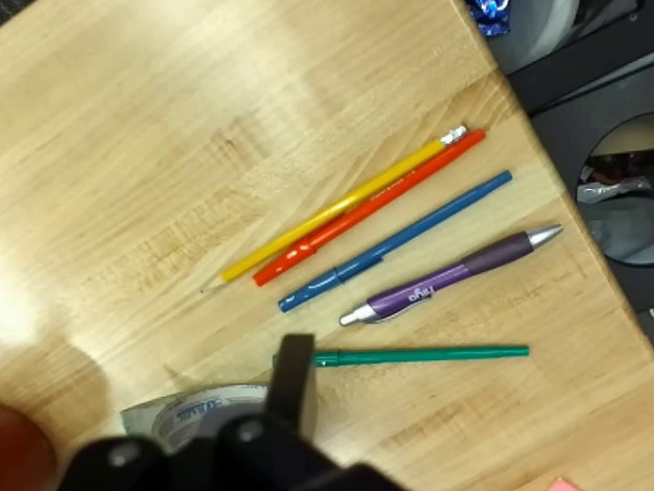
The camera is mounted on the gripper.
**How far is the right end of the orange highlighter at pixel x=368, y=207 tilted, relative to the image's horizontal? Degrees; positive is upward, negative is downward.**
33

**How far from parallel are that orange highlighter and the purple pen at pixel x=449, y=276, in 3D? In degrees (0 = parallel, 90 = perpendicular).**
7 degrees

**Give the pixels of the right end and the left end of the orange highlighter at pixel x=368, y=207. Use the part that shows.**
x=484, y=132 and x=254, y=280

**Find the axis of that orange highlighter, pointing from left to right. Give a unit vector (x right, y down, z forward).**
(0.83, -0.53, -0.17)

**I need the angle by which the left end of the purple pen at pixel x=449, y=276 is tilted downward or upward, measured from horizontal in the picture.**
down by 25 degrees

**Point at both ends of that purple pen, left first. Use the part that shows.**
x=340, y=325 and x=561, y=225

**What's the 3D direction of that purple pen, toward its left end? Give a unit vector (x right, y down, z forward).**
(-0.89, 0.42, 0.17)

